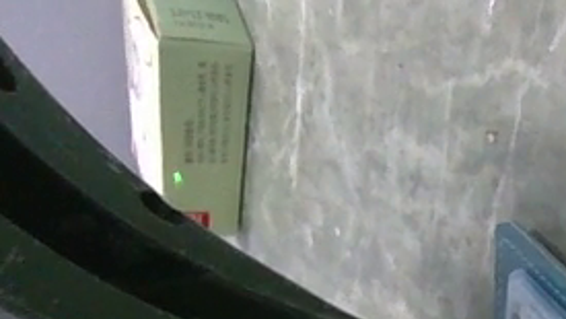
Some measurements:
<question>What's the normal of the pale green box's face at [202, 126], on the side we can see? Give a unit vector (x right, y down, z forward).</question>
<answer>[0.20, 0.73, -0.66]</answer>
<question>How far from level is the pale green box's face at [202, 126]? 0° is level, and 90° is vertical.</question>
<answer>89 degrees</answer>
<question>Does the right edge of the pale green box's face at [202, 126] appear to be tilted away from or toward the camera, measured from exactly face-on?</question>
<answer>away from the camera</answer>
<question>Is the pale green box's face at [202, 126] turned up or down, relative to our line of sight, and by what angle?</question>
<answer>down by 46 degrees</answer>
